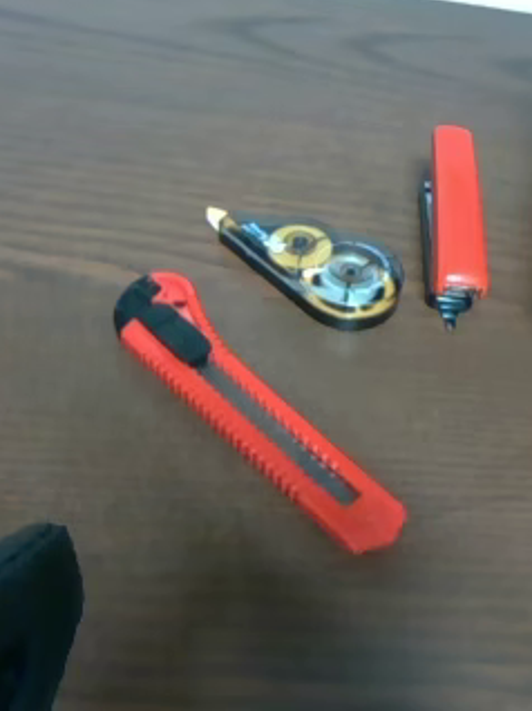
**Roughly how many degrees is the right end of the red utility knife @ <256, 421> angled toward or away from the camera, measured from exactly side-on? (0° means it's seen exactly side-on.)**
Toward by 25°

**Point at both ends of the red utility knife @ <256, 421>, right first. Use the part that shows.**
<388, 546> and <122, 294>

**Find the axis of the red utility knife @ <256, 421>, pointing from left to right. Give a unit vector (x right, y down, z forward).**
[0.66, 0.60, -0.45]

